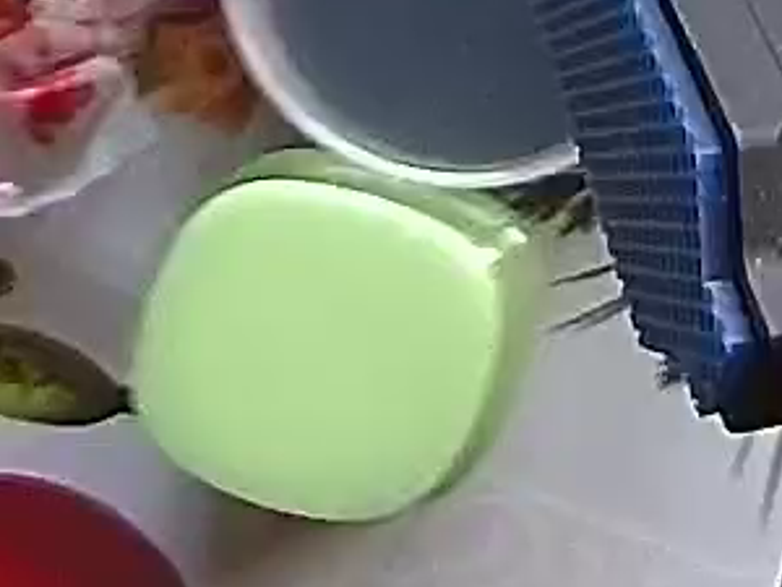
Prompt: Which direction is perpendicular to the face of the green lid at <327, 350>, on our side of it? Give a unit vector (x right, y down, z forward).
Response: [-0.14, 0.09, -0.99]

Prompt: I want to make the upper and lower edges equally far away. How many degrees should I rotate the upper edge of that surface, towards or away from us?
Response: Turn it away from us by 7°.

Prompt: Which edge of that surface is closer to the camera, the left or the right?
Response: The right edge.

